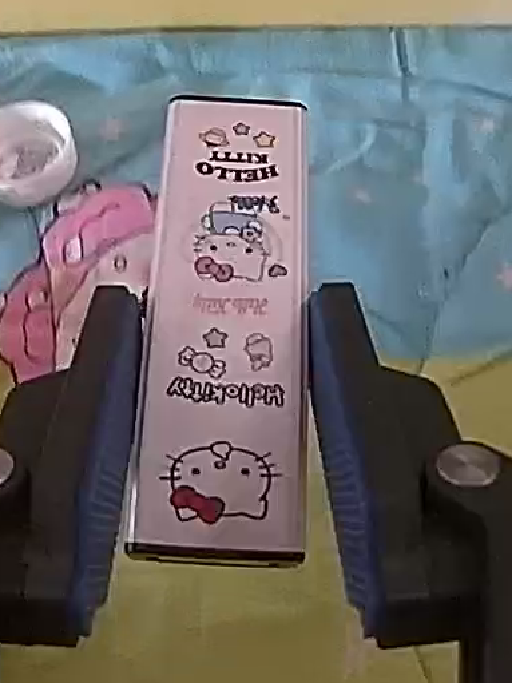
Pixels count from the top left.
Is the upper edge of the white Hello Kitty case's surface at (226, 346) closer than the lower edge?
nope
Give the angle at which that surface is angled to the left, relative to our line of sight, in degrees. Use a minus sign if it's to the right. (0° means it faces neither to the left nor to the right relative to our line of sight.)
-2
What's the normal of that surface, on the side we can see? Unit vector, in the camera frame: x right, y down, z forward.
[0.06, -0.36, -0.93]
